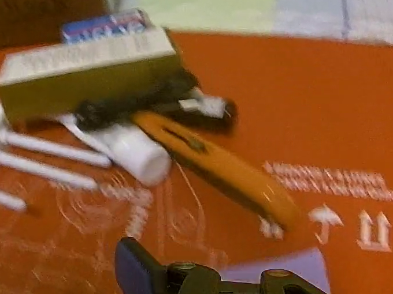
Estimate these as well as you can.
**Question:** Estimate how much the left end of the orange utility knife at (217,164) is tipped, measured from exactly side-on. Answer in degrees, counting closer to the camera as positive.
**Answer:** -22

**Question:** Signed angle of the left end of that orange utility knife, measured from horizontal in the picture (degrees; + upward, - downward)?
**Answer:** 33

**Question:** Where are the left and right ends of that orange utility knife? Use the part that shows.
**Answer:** (134,112) and (298,218)

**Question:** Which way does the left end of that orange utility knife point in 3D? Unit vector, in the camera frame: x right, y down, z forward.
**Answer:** (-0.77, -0.48, 0.42)

